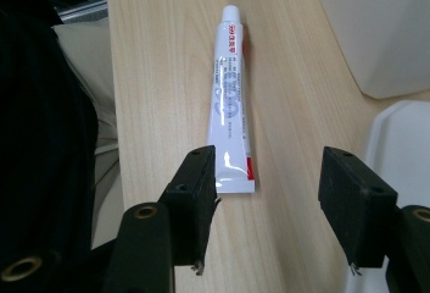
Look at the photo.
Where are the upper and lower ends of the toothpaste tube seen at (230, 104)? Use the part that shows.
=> (227, 5) and (232, 193)
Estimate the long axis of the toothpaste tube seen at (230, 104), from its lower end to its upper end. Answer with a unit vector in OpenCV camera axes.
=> x=-0.02, y=-0.98, z=0.21
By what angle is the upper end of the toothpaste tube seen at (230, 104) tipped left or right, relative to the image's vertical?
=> 2° left.
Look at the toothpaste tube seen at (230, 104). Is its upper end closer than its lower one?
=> Nope.
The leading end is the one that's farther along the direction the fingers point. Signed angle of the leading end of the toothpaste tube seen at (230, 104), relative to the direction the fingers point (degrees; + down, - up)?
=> -60
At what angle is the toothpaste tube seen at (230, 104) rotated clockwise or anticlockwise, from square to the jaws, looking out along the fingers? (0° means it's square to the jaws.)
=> 3° anticlockwise.
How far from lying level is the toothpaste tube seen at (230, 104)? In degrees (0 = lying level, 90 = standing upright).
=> 6°.
